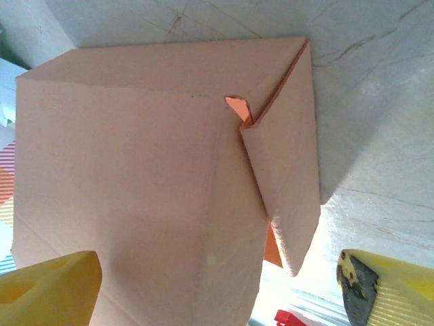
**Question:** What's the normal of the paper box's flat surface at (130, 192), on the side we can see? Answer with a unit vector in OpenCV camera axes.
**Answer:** [-0.59, 0.07, -0.80]

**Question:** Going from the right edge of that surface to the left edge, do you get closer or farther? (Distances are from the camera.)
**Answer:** Farther

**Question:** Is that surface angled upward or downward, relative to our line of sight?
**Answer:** Downward

